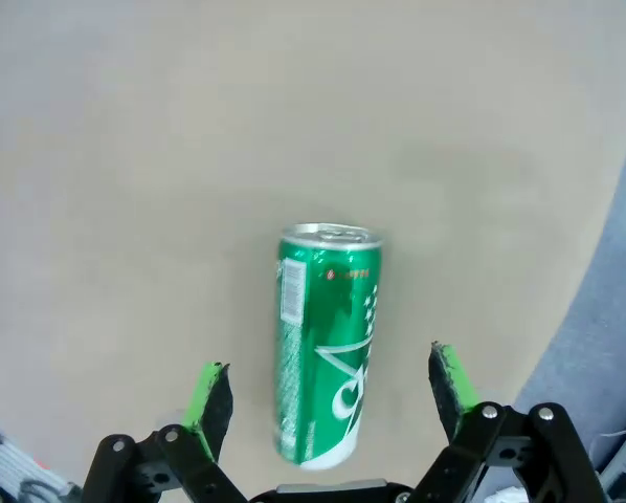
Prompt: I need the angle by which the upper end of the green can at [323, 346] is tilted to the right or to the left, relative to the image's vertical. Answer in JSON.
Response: {"direction": "right", "degrees": 3}

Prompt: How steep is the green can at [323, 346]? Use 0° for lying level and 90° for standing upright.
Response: 1°

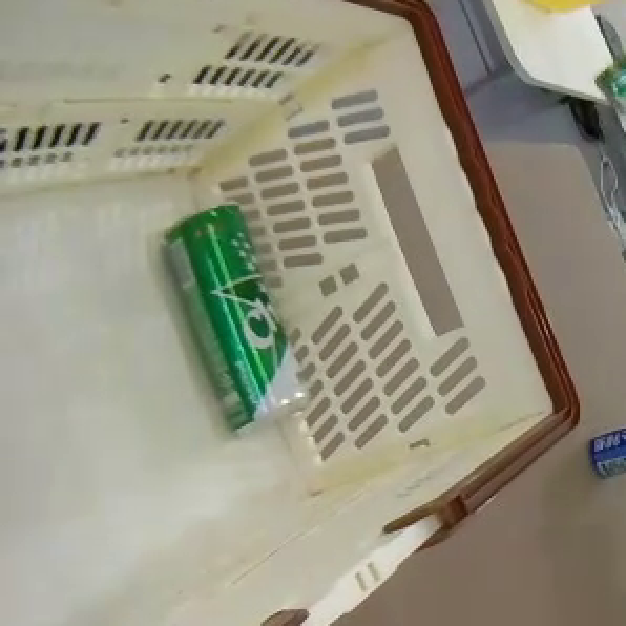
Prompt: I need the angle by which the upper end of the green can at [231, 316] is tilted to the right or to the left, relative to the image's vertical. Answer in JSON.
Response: {"direction": "left", "degrees": 19}

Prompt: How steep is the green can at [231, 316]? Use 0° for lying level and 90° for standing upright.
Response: 0°

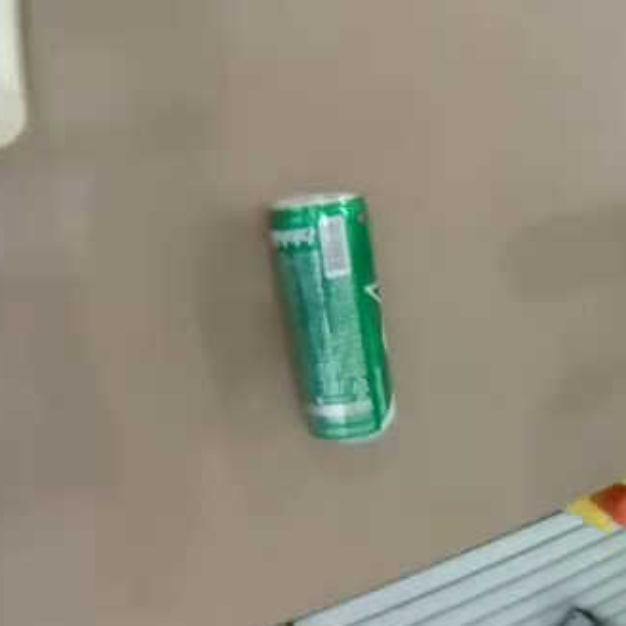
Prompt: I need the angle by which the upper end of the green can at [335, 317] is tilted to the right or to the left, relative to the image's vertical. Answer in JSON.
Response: {"direction": "left", "degrees": 10}

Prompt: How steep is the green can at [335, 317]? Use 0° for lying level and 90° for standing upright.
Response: 0°

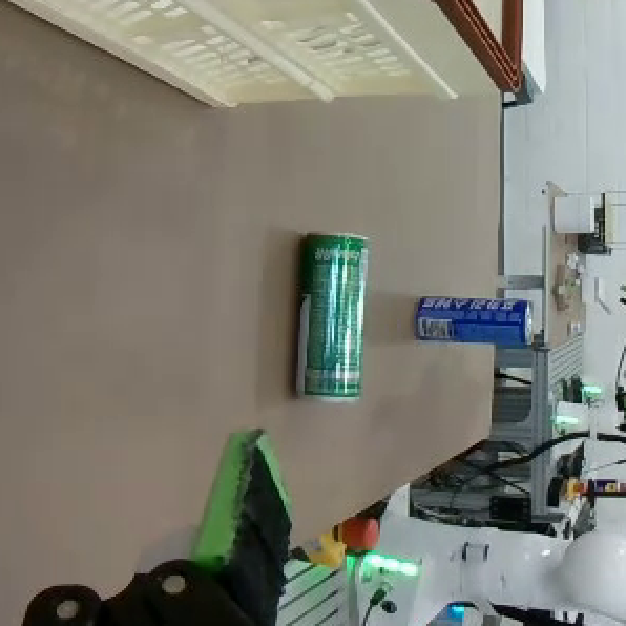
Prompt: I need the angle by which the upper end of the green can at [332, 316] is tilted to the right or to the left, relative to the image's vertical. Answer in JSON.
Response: {"direction": "right", "degrees": 3}

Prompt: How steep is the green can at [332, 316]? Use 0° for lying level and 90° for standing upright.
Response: 1°

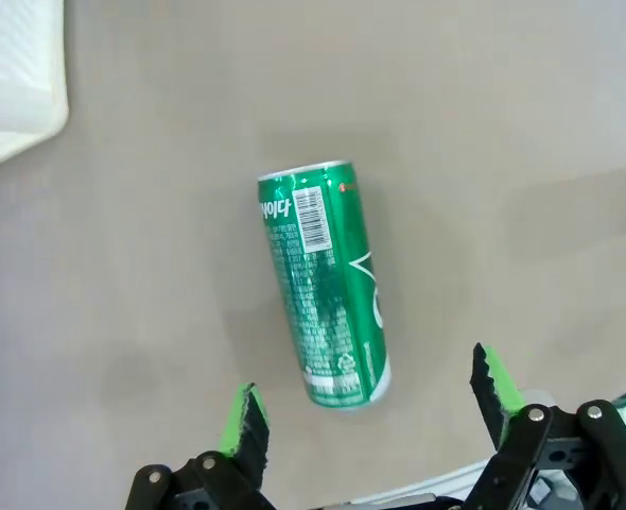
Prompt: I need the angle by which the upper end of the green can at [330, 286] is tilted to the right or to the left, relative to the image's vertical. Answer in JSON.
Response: {"direction": "left", "degrees": 10}

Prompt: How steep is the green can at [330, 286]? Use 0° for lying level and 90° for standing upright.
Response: 1°

